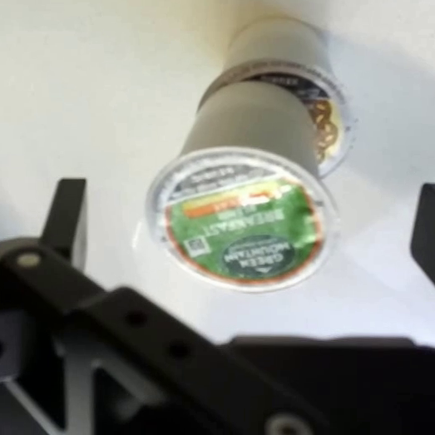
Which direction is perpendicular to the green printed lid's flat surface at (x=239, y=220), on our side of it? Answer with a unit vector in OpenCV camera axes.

(-0.11, 0.63, -0.76)

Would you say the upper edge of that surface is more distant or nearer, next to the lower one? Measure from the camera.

Nearer

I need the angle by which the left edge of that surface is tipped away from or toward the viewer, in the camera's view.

Away by 6 degrees

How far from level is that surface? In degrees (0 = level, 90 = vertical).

4 degrees

